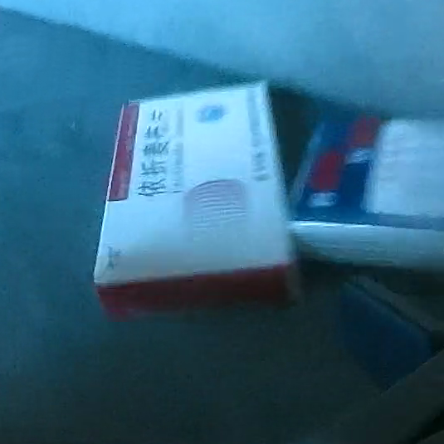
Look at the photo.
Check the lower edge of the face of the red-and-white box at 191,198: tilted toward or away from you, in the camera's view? Toward me
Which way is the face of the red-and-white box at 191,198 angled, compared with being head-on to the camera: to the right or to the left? To the left
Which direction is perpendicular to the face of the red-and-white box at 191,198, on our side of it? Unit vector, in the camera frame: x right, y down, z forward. (-0.19, -0.67, -0.72)
